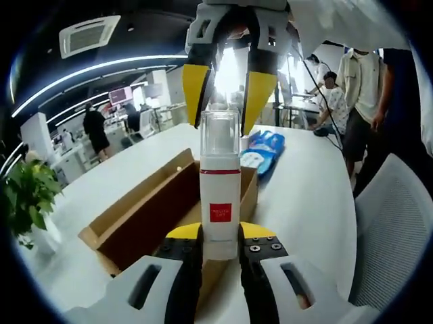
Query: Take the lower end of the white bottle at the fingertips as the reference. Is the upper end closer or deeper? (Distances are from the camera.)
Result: Closer
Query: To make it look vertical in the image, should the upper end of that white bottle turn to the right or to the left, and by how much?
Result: 0 degrees
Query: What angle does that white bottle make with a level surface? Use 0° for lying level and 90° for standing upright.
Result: 65 degrees
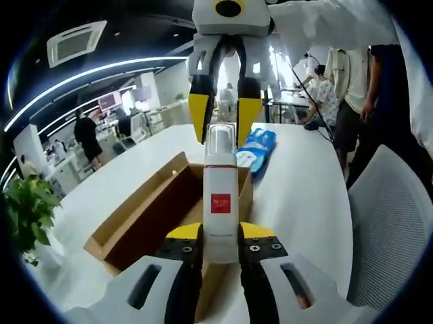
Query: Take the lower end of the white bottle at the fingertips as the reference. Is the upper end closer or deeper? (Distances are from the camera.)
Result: Deeper
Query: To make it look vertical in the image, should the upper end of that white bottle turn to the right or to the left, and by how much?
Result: 0 degrees
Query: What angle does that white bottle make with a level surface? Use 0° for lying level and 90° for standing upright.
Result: 39 degrees
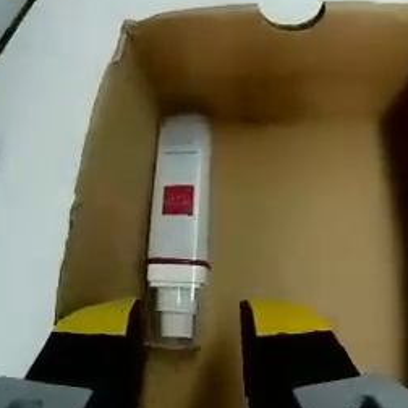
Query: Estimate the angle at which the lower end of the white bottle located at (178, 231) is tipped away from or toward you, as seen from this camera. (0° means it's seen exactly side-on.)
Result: Toward by 12 degrees
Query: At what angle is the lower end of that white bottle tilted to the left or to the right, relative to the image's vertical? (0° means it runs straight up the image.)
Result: Left by 5 degrees
